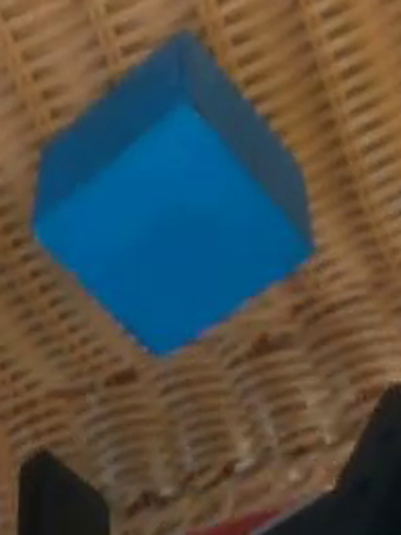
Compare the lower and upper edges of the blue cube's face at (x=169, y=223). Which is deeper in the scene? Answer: The lower edge
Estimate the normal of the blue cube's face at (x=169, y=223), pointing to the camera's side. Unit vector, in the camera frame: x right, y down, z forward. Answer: (0.00, 0.53, -0.85)
